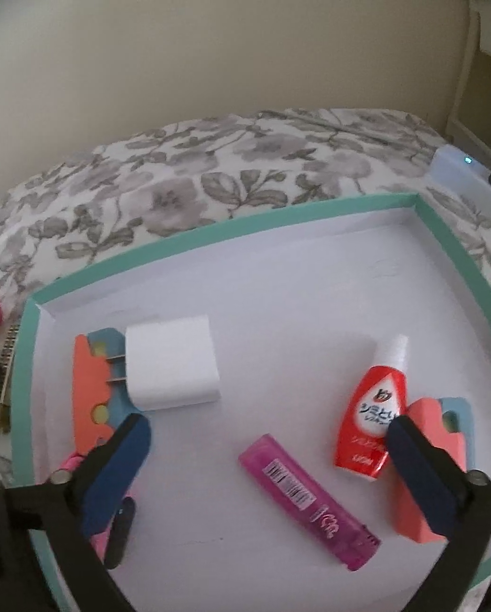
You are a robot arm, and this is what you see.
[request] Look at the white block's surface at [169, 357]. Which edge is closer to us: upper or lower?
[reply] Lower.
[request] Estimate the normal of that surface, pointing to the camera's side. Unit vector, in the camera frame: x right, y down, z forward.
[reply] [0.07, -0.54, -0.84]
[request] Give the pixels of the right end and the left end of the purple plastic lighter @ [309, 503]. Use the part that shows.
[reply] [369, 559] and [253, 443]
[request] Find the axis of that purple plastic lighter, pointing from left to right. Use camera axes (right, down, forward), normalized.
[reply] [0.63, 0.61, -0.48]
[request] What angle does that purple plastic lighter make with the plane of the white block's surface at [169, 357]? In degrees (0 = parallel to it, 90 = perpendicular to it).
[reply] 7 deg.
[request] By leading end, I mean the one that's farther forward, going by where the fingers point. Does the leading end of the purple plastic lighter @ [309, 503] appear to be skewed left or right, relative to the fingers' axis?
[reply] Left.
